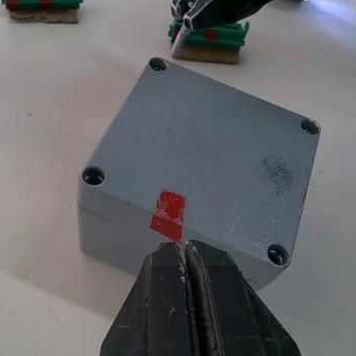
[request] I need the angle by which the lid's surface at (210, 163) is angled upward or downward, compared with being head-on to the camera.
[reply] up by 38 degrees
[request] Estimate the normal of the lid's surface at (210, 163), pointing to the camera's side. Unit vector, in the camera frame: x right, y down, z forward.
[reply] (0.22, -0.56, -0.80)
